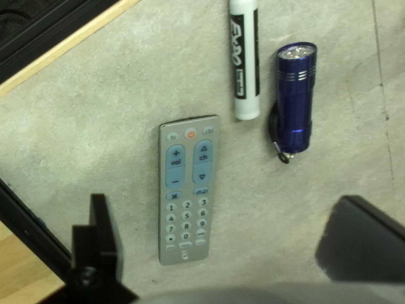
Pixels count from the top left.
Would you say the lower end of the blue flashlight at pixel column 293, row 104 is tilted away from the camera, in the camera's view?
yes

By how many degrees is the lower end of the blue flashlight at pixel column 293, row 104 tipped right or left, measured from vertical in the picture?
8° left

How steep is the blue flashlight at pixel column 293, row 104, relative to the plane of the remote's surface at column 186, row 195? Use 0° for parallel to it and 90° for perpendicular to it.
7°

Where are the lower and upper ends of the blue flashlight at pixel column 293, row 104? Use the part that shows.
column 285, row 163 and column 302, row 41

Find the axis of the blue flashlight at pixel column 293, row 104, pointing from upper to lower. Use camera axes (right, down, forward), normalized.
x=0.04, y=0.80, z=0.60

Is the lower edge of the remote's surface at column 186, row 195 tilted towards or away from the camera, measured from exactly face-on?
away

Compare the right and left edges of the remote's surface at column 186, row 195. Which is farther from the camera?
right

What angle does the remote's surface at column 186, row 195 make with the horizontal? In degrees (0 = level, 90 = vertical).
5°

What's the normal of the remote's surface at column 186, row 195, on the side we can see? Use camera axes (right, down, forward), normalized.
x=0.36, y=0.45, z=-0.82

